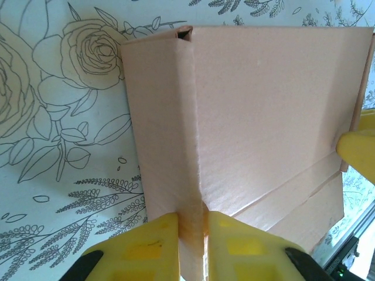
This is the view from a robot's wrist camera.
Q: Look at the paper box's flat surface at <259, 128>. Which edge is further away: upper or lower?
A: the lower edge
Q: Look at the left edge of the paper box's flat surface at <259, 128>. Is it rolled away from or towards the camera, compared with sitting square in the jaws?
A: towards the camera
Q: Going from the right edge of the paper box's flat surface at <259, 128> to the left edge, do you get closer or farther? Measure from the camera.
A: closer
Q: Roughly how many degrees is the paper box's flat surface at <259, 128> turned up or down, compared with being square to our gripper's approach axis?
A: up by 6 degrees
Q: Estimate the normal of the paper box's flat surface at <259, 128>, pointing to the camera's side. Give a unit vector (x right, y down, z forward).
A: [0.60, 0.26, -0.76]
